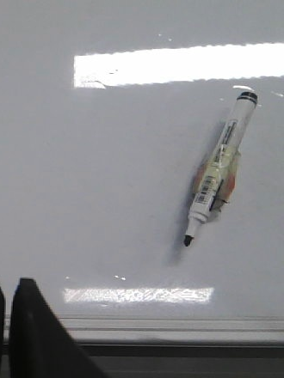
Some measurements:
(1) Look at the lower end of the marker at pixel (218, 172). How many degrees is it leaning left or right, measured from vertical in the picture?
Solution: 22 degrees left
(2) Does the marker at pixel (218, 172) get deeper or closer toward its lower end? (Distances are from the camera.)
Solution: closer
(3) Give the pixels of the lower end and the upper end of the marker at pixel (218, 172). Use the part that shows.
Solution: (187, 246) and (250, 92)
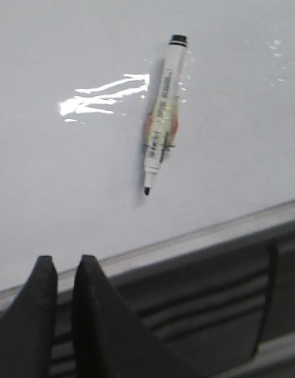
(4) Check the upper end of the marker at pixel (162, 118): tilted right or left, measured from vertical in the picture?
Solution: right
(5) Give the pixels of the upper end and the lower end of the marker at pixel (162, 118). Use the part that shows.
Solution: (179, 35) and (147, 195)
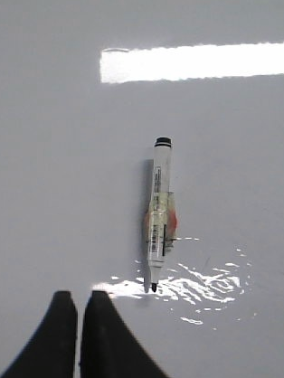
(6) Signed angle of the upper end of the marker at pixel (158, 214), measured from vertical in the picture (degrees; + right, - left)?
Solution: 4
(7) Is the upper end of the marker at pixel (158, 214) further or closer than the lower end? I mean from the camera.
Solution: further
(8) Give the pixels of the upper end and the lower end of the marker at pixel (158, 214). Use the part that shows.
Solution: (163, 137) and (153, 291)
